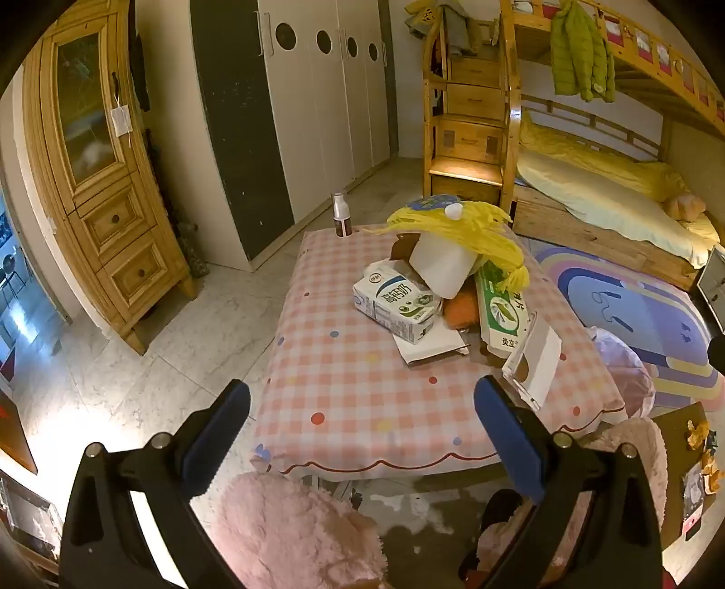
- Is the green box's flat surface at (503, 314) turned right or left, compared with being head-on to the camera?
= Right
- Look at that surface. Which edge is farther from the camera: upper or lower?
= Upper
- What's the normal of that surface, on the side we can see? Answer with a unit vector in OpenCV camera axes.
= x=0.31, y=-0.54, z=-0.78
